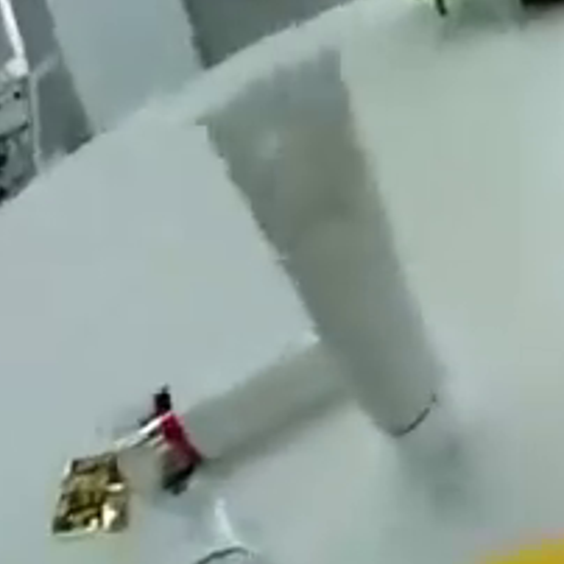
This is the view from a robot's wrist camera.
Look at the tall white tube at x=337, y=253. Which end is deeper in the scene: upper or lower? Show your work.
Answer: Ends: upper x=268, y=78; lower x=420, y=423
Axis, lower to upper (right, down, forward): [-0.42, -0.78, -0.47]
Result: Lower.
